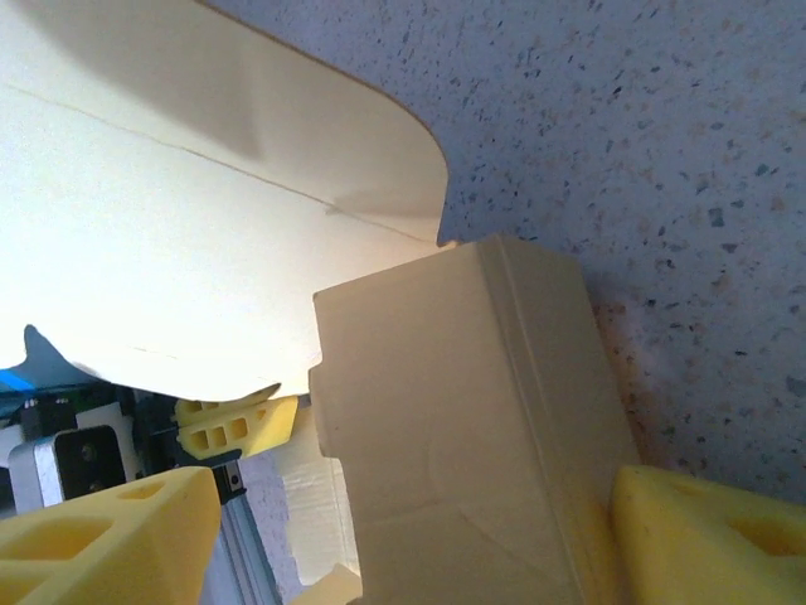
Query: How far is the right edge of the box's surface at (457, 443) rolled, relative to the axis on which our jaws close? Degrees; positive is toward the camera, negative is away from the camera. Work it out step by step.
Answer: Normal (right, down, forward): x=-0.41, y=-0.15, z=-0.90
Line between the fingertips: x=1.00, y=-0.01, z=-0.01
Result: 23
